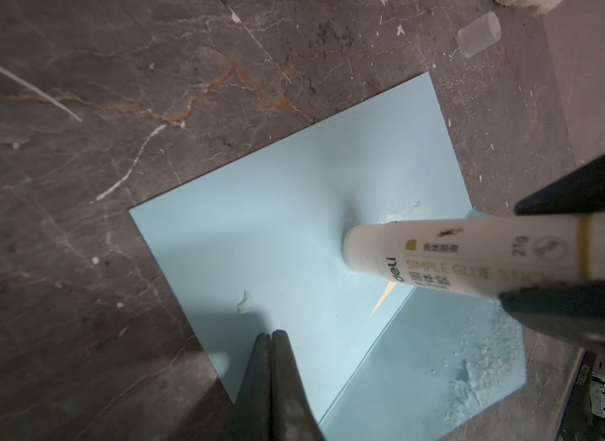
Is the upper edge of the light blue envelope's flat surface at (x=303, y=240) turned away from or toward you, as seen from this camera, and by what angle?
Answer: away by 2 degrees
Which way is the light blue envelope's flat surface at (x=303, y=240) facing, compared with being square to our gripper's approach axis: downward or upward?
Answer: up
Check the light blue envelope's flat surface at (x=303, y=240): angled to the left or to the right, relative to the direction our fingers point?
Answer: right
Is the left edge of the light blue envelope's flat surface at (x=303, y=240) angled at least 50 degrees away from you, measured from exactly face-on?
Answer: no
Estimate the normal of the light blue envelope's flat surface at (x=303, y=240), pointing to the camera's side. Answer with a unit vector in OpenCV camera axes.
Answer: (0.60, -0.09, -0.80)
